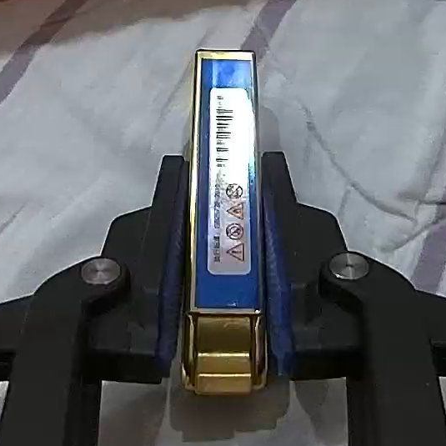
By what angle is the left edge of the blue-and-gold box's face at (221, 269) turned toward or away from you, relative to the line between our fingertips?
3° away from me
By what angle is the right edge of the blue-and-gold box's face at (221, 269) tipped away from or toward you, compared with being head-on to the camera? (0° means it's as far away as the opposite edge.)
2° toward me
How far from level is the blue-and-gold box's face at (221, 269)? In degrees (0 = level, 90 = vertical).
7°
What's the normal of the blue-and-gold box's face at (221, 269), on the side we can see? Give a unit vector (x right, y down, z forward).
[-0.03, -0.22, -0.97]
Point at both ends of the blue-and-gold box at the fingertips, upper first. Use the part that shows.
(222, 49) and (226, 394)
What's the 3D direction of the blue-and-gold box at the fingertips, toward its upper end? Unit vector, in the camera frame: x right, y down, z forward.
[-0.01, -0.97, 0.24]
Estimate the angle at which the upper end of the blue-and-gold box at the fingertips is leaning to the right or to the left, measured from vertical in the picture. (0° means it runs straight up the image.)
1° to the left
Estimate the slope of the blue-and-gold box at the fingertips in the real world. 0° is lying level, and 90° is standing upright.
6°
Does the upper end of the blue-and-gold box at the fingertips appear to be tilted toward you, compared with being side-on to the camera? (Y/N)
N
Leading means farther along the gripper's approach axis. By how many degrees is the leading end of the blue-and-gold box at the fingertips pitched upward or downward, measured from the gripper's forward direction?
40° upward
